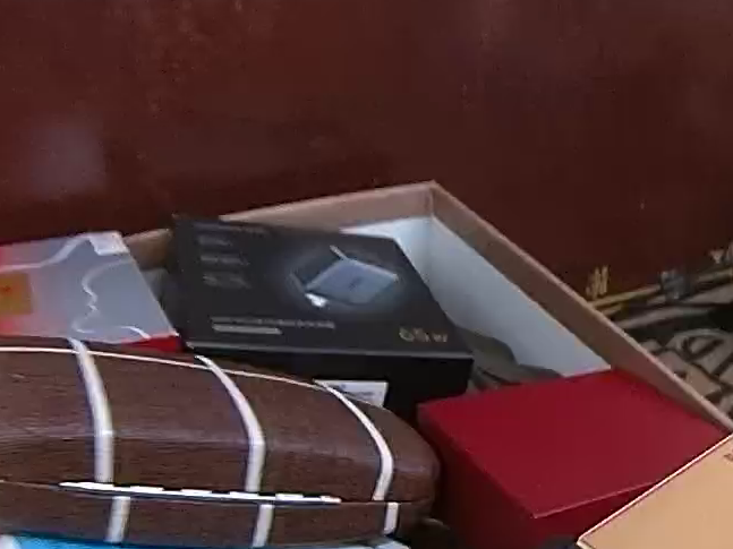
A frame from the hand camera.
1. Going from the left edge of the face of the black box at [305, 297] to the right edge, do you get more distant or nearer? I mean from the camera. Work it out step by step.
Normal (right, down, forward): (0.22, -0.89, -0.40)
Result: more distant
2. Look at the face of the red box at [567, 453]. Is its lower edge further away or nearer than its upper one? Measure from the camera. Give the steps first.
Normal (right, down, forward): (0.04, -0.94, -0.34)
Result: nearer
